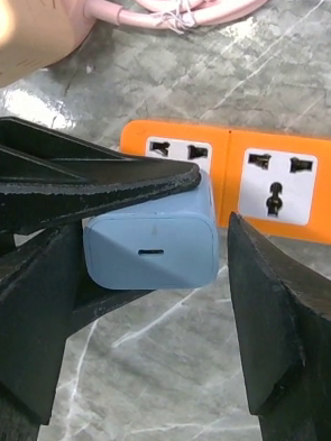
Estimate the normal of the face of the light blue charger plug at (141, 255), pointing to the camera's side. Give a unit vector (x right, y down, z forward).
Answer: x=-0.02, y=0.38, z=-0.92
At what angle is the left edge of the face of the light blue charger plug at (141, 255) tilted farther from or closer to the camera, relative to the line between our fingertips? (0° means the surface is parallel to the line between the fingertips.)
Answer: 0°.
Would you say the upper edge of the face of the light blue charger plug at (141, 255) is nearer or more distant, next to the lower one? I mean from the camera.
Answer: Nearer.
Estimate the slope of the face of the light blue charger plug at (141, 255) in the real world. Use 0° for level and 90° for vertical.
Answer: 16°.
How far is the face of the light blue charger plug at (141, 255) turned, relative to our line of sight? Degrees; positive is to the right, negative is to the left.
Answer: -5
